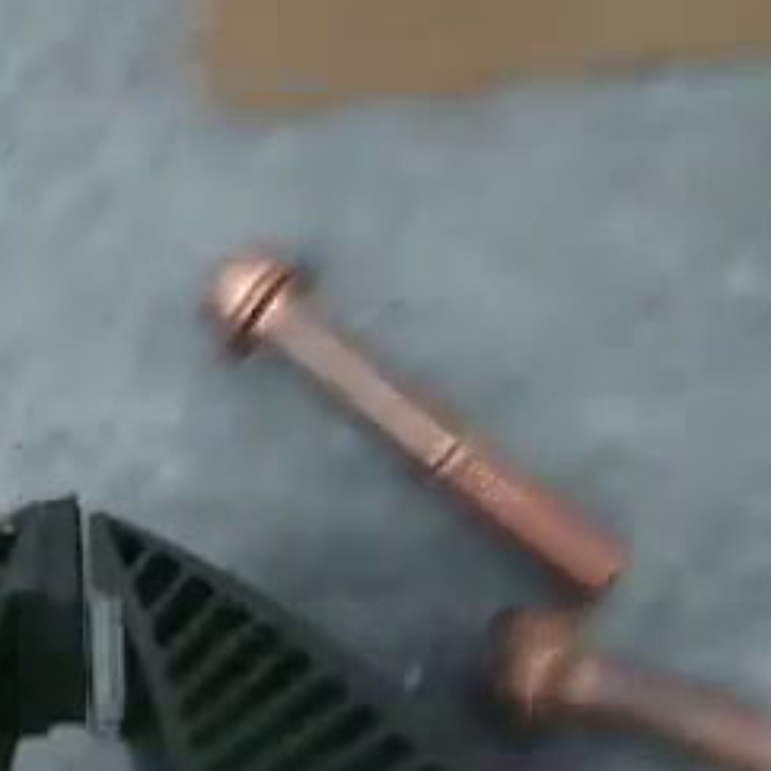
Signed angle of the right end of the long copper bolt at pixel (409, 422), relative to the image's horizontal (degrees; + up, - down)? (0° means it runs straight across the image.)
-37
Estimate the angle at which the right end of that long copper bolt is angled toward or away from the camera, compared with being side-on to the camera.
6° toward the camera
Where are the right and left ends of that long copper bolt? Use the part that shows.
(615, 580) and (217, 275)
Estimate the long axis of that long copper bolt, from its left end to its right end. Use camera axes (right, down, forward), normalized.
(0.79, 0.60, -0.13)
